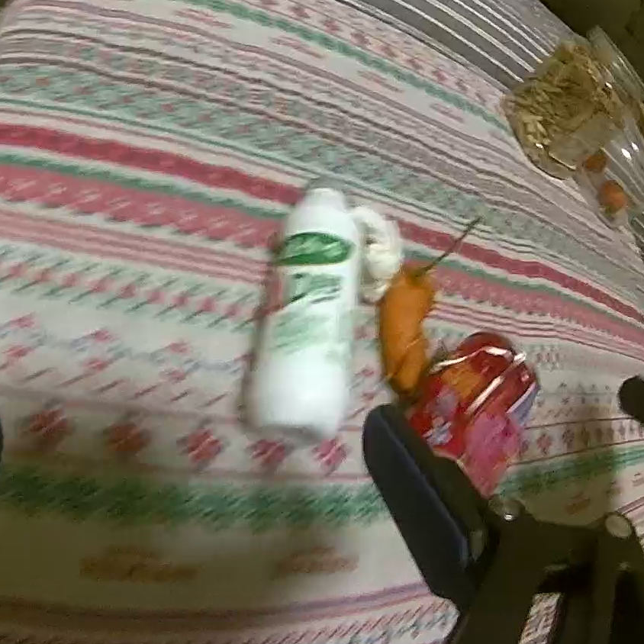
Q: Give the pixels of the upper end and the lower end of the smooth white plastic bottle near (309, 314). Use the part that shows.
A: (319, 184) and (292, 443)
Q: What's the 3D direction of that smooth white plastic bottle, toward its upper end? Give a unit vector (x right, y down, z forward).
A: [0.08, -0.88, 0.46]
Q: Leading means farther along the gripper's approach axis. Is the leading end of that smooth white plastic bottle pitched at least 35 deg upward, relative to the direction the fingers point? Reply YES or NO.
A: YES
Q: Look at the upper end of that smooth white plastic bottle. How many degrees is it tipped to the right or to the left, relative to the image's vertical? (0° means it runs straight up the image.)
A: right by 6 deg
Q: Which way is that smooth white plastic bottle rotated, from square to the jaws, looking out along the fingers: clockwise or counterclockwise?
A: CW
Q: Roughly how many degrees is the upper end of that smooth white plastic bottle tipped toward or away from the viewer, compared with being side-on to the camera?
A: away by 31 deg
